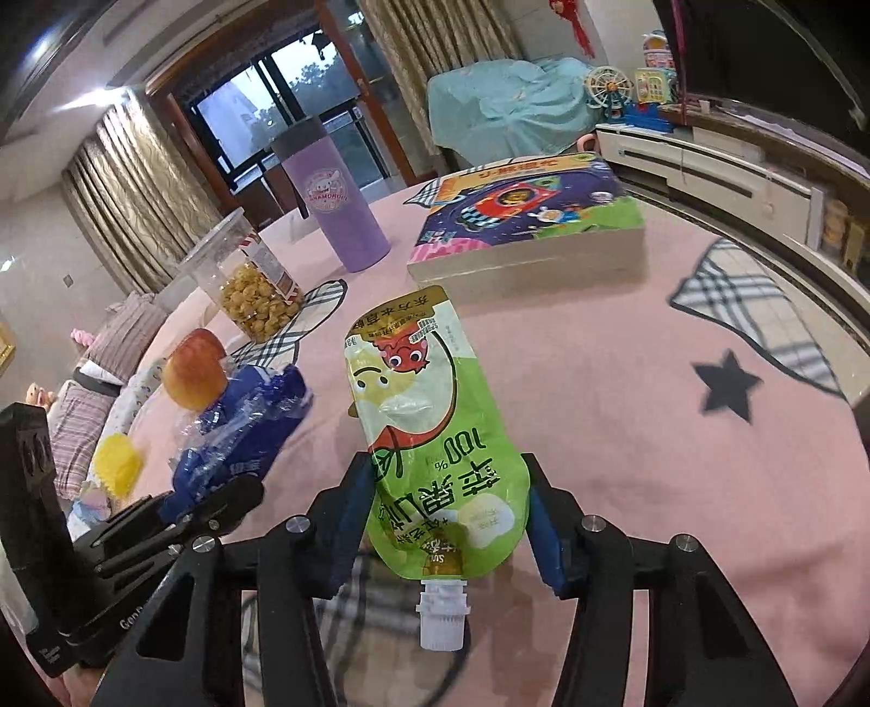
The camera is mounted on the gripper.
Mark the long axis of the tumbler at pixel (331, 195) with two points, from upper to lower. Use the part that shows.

(289, 126) and (373, 264)

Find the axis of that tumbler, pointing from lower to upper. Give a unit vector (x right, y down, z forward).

(-0.40, -0.68, -0.62)

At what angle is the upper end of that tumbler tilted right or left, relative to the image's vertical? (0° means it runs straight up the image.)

31 deg left

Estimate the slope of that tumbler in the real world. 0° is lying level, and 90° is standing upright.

87 deg

